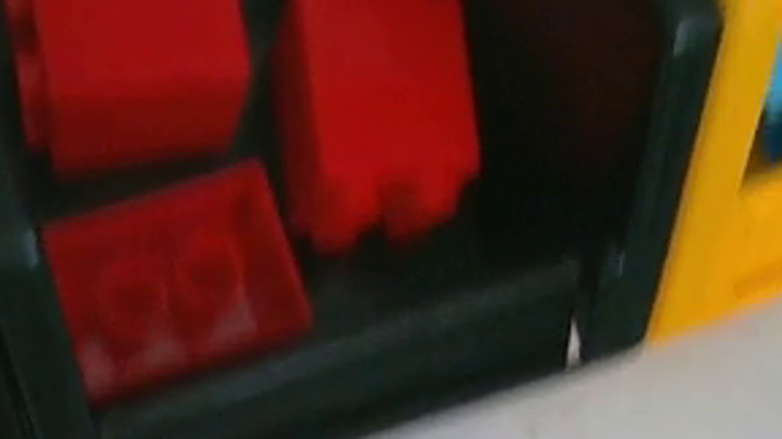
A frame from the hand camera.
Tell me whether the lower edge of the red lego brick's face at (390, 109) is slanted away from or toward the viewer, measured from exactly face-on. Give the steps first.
Normal (right, down, forward): [0.26, -0.31, -0.92]
Result: toward the viewer
